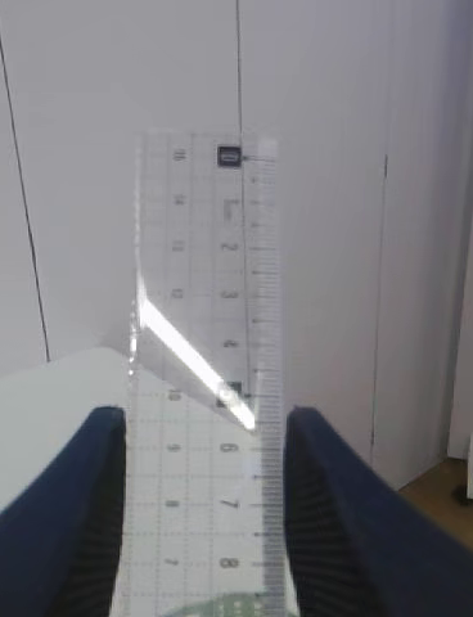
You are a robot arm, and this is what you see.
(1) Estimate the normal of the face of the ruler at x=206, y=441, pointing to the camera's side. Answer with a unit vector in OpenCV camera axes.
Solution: (0.12, -0.25, -0.96)
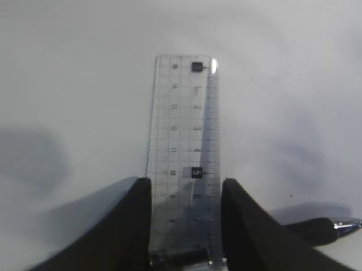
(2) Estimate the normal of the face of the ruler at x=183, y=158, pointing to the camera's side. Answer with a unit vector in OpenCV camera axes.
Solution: (0.06, -0.14, -0.99)
